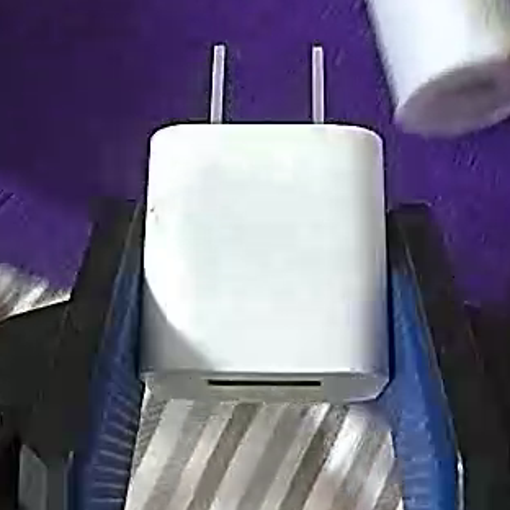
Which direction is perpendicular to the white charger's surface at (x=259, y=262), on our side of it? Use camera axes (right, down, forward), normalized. (-0.03, -0.23, -0.97)
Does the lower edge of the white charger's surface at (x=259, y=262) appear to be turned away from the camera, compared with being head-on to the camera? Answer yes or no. No
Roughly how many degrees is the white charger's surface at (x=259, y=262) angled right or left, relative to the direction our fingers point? Left by 2°
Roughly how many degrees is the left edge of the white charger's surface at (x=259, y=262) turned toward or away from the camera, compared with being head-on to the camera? Away by 2°
